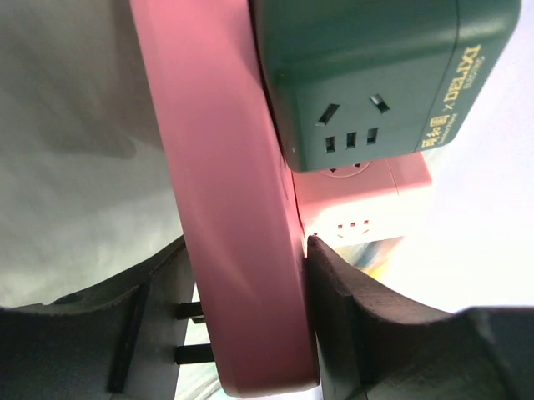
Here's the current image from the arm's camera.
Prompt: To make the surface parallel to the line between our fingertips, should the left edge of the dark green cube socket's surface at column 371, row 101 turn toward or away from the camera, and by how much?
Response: Turn it away from the camera by 5°

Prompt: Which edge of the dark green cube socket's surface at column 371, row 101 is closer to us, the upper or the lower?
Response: Upper

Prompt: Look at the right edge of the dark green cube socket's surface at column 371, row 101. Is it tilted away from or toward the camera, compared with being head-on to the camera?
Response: Away

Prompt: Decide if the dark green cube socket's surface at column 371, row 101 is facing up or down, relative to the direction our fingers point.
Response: Down

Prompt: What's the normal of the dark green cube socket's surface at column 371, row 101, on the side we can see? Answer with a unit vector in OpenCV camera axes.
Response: (0.08, 0.88, -0.47)

